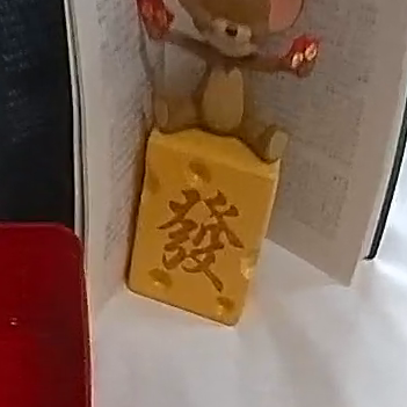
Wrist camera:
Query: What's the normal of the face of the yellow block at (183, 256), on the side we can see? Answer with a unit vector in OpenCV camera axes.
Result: [-0.18, 0.48, -0.86]
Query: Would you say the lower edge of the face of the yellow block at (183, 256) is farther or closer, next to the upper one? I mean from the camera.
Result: farther
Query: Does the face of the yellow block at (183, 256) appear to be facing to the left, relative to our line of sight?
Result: yep
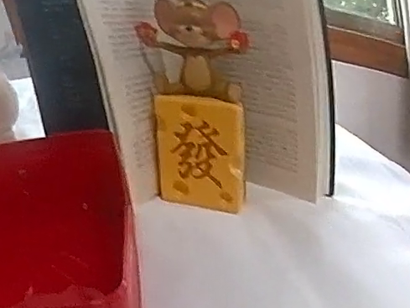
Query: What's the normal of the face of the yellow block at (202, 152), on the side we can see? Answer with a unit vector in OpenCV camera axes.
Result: [-0.20, 0.19, -0.96]
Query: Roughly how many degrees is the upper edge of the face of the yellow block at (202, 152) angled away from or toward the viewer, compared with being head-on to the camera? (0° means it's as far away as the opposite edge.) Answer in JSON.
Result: {"direction": "toward", "degrees": 11}
